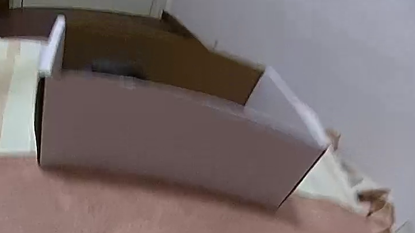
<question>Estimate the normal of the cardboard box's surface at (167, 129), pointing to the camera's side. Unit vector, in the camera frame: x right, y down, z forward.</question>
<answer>(0.19, 0.54, -0.82)</answer>
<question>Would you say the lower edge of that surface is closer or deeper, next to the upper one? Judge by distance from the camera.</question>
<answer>Deeper</answer>
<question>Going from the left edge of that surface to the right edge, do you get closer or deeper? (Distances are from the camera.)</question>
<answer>Deeper</answer>
